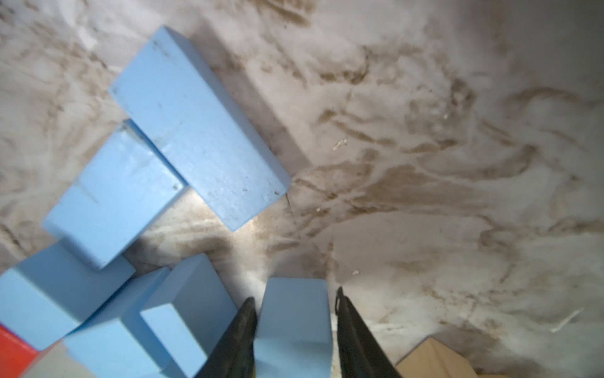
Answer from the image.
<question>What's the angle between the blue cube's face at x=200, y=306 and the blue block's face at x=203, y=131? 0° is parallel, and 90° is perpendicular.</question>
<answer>88°</answer>
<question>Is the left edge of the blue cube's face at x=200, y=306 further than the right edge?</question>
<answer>No</answer>
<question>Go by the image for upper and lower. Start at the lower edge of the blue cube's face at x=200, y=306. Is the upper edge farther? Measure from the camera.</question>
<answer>Yes</answer>
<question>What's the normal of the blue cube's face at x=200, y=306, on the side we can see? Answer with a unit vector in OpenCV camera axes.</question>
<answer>(0.93, -0.31, -0.18)</answer>
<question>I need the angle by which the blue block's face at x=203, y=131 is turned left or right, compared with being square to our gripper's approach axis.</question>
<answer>3° left</answer>
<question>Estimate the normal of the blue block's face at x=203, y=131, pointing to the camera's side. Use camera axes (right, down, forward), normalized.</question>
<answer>(-0.03, 0.34, -0.94)</answer>
